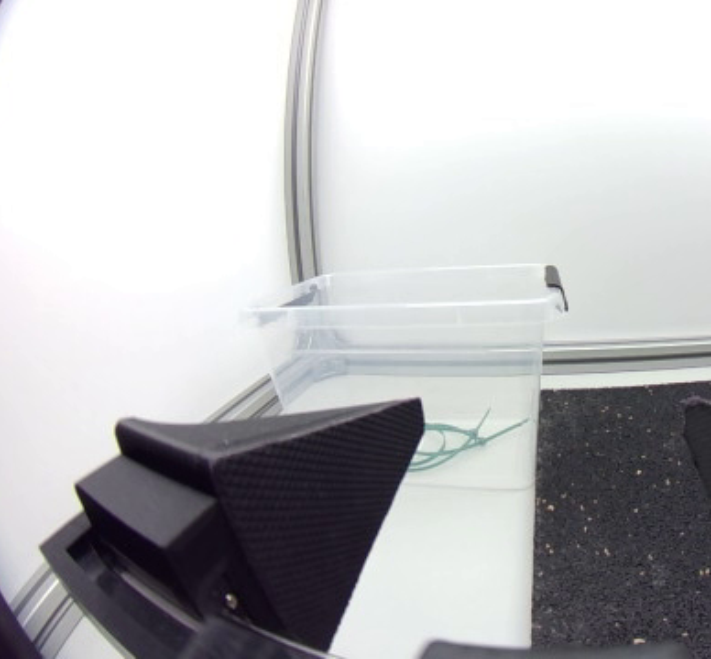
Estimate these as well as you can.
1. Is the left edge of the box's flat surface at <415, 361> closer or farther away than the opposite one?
farther away
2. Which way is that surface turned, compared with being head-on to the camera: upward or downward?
downward
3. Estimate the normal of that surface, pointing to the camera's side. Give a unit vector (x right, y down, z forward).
[-0.35, 0.61, -0.71]
